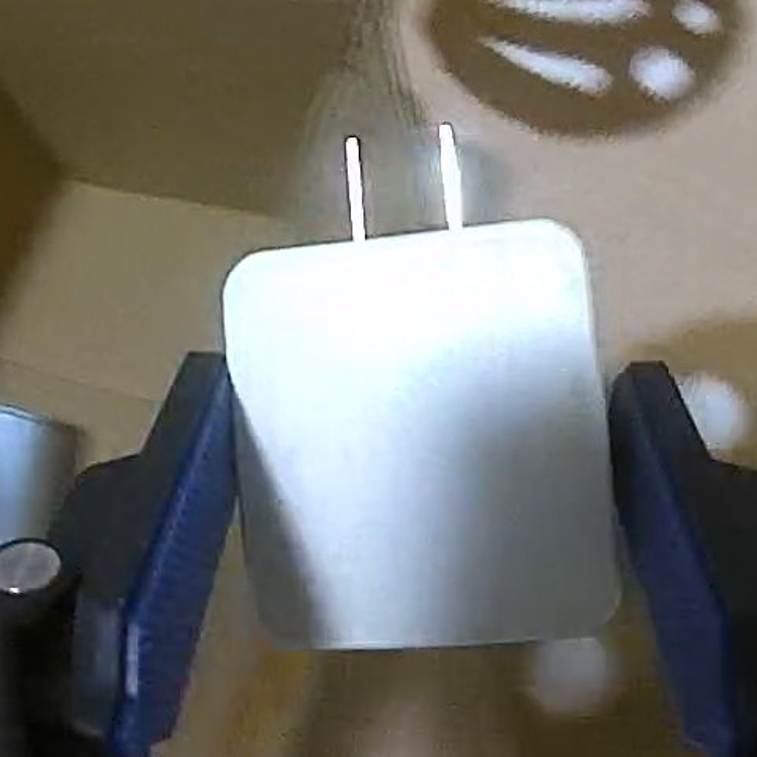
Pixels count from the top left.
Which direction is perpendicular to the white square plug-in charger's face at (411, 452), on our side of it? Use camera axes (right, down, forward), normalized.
(-0.19, 0.02, -0.98)
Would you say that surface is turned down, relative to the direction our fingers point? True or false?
false
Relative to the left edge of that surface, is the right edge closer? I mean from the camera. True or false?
true
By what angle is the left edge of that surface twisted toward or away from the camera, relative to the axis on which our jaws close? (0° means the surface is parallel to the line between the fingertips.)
away from the camera by 8 degrees
